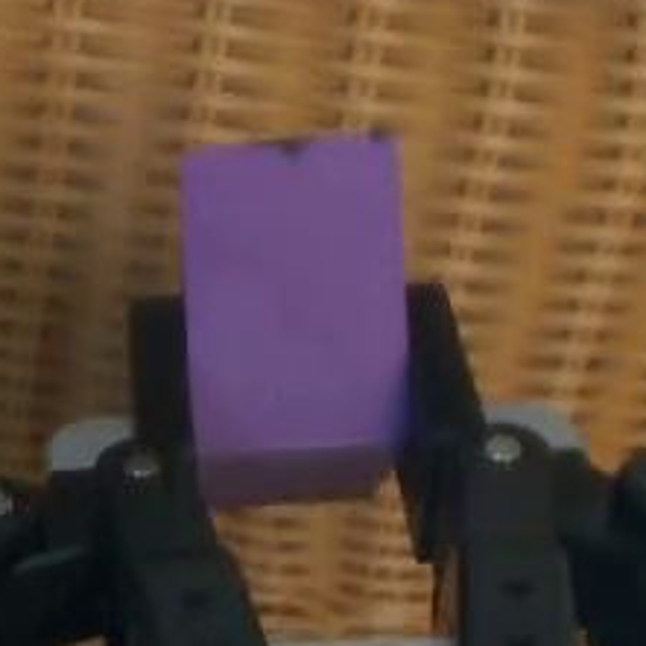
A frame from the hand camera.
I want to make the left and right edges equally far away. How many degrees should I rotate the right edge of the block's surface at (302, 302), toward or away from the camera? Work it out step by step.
Normal (right, down, forward): x=0.11, y=-0.23, z=-0.97
Result: turn it toward the camera by 6 degrees
